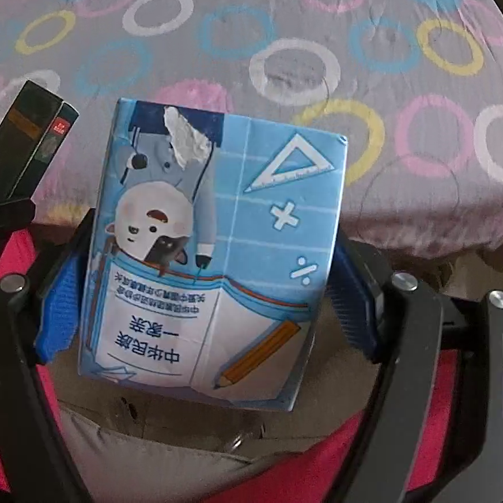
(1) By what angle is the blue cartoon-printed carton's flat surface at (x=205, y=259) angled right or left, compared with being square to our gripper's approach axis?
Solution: 0°.
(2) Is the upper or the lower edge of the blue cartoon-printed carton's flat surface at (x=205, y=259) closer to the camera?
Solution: Upper.
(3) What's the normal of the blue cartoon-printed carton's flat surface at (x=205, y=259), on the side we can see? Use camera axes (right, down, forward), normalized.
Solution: [0.10, 0.25, -0.96]
